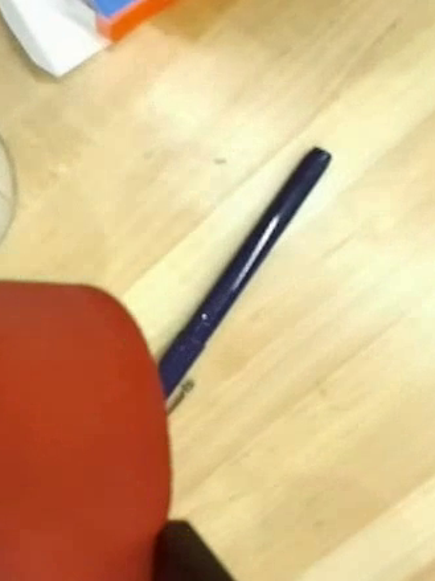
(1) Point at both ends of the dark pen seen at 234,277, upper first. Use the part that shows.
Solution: 322,149 and 154,393
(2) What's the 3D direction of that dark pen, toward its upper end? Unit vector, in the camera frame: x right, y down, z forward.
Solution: x=0.54, y=-0.84, z=0.09
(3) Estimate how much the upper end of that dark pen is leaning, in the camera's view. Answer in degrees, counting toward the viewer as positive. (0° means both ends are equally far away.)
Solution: -6
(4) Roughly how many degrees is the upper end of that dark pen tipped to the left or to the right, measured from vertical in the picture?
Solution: 35° to the right.
